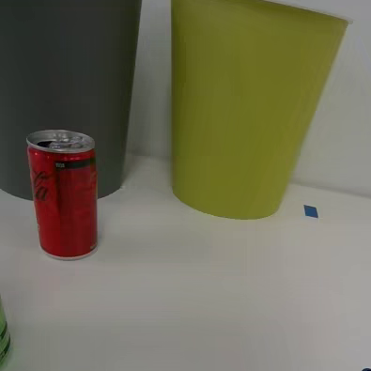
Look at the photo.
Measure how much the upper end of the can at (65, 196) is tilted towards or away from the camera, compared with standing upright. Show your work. Ends: upper (57, 129); lower (72, 259)
Axis, lower to upper (right, down, forward): (0.09, -0.93, -0.36)
Up: (0.12, -0.92, -0.38)
Result: 2° away.
